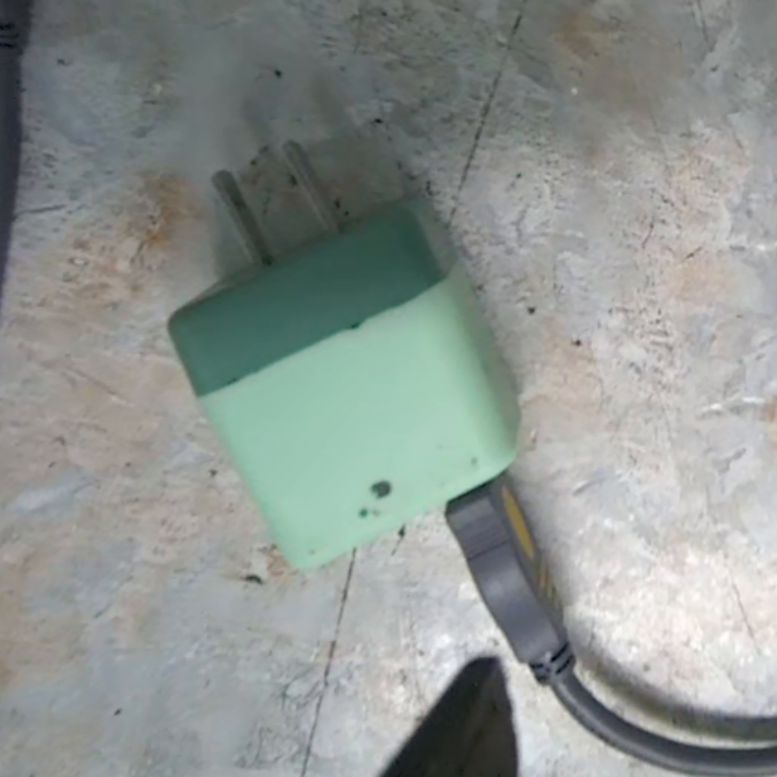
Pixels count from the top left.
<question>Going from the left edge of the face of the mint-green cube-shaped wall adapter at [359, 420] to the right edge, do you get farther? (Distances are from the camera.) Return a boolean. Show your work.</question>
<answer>Normal (right, down, forward): x=-0.13, y=0.31, z=-0.94
Result: False</answer>
